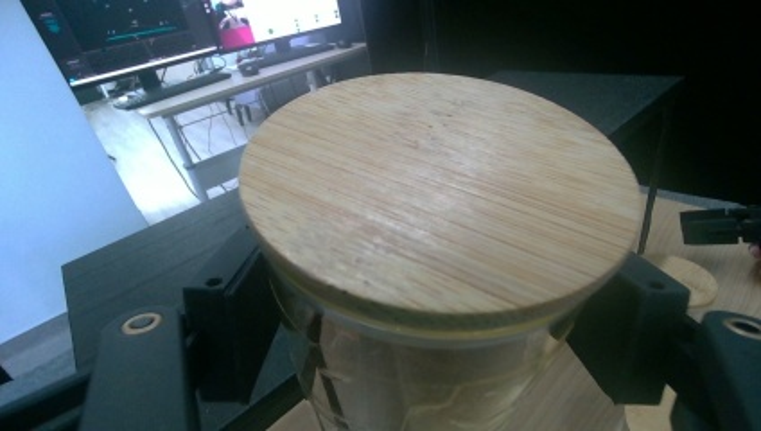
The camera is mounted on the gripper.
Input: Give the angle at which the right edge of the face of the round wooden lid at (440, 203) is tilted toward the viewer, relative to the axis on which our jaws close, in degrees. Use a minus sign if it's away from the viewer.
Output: 0
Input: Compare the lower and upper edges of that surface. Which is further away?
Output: upper
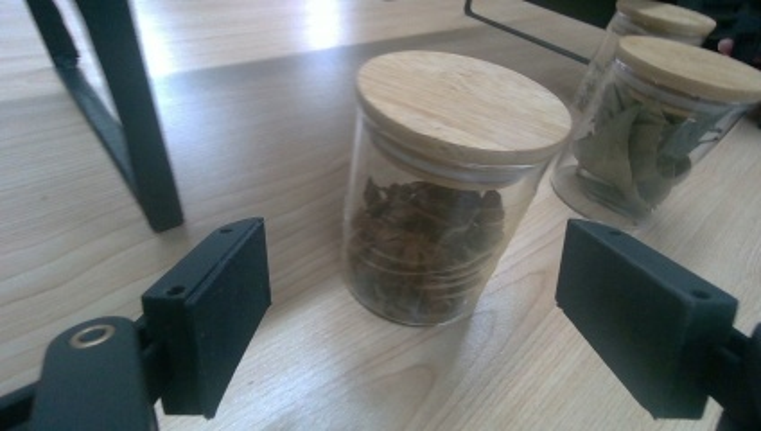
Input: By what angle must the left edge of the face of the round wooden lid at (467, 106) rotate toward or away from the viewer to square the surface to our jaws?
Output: turn it away from the viewer by 8°
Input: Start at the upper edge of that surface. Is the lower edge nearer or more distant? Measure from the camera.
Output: nearer
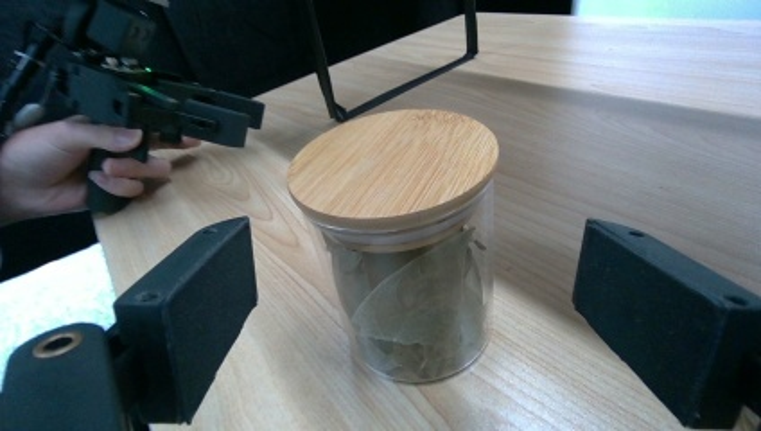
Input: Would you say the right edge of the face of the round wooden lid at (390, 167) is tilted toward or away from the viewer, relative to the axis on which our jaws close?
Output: toward
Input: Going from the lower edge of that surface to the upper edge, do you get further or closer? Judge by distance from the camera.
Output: further
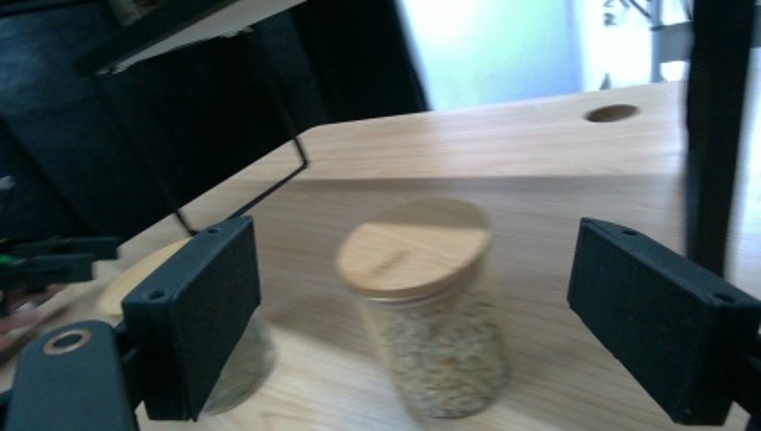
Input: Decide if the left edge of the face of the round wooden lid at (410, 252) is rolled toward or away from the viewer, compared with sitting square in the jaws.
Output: away
